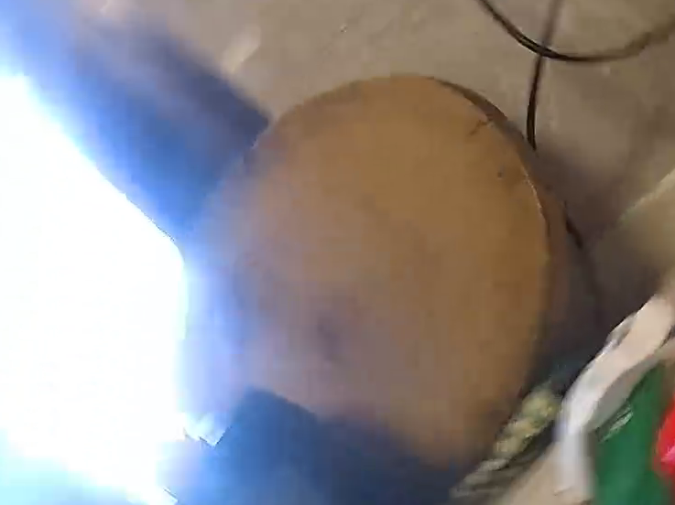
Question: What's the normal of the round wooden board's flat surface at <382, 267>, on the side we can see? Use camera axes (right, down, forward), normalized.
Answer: x=-0.54, y=0.01, z=-0.84

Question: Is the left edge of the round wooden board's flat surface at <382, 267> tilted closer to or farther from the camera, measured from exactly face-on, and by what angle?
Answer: Farther by 29°.

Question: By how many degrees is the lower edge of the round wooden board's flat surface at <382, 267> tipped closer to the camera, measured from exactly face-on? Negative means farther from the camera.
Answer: -2

